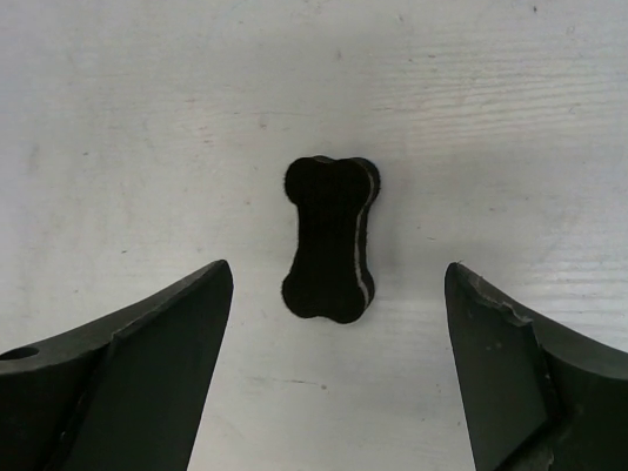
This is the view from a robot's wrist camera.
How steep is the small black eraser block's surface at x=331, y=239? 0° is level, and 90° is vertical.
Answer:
1°.
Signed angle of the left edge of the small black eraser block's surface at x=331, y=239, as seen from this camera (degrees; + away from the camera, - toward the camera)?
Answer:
17
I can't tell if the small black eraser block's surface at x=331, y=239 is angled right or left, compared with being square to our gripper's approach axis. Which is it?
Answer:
Left.
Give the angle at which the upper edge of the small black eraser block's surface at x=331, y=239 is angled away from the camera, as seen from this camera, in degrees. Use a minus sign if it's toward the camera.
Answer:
-12
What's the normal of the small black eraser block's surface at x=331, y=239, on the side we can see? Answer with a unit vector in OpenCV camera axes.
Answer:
x=-0.32, y=0.19, z=-0.93
